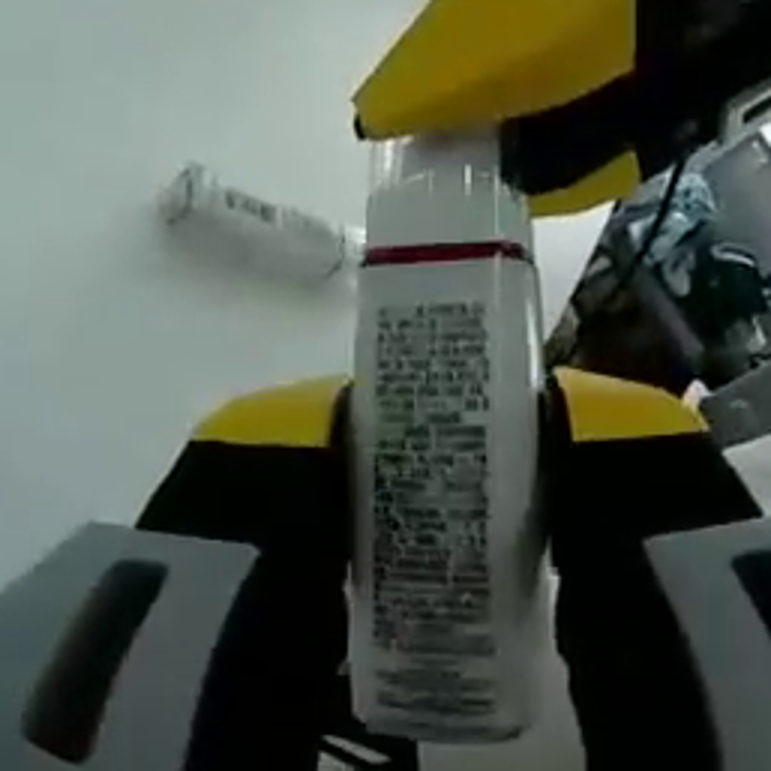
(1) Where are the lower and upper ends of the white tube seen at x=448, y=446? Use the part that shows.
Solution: x=466, y=741 and x=432, y=139
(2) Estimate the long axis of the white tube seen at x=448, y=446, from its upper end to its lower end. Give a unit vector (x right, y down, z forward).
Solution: (0.03, 1.00, -0.04)
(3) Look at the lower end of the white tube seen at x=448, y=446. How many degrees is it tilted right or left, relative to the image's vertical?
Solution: 3 degrees right
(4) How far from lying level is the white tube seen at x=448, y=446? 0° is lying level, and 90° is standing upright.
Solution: 16 degrees
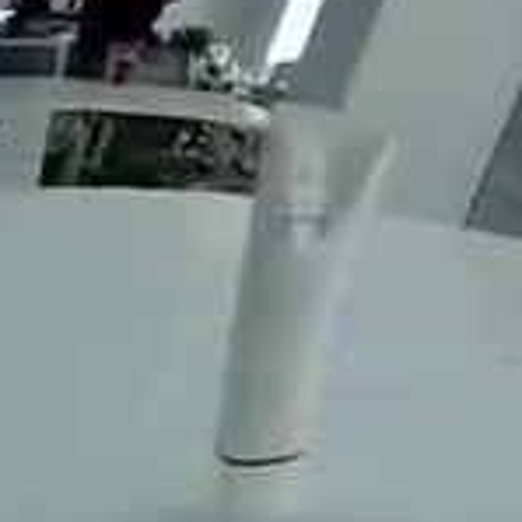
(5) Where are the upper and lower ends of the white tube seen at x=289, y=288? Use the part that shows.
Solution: x=335, y=111 and x=258, y=470
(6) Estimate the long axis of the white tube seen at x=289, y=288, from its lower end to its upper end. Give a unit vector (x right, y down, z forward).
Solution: (0.16, -0.96, -0.22)
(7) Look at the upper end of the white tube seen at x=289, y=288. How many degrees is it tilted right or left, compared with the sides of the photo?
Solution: 12 degrees right
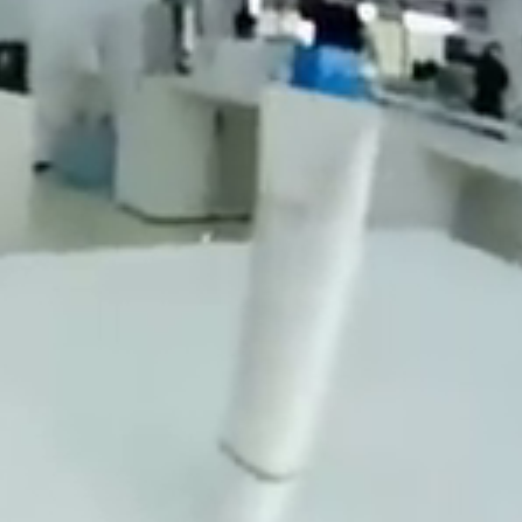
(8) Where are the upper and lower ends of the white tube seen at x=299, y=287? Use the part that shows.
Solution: x=315, y=91 and x=257, y=479
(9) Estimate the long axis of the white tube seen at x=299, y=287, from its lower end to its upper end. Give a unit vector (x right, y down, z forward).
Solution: (0.14, -0.97, -0.21)
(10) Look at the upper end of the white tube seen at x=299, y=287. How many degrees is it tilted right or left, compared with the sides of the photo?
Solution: 9 degrees right
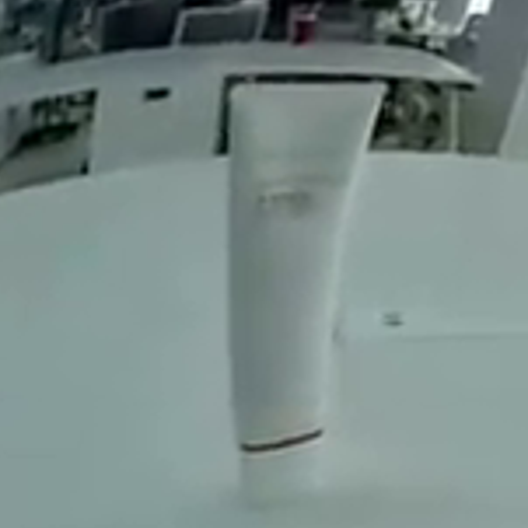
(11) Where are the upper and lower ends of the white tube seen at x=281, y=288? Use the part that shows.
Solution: x=311, y=83 and x=277, y=496
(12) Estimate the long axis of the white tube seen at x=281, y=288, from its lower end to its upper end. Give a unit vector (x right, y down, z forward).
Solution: (0.01, -0.95, -0.31)
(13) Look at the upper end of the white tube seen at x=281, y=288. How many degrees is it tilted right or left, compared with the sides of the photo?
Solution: 5 degrees right
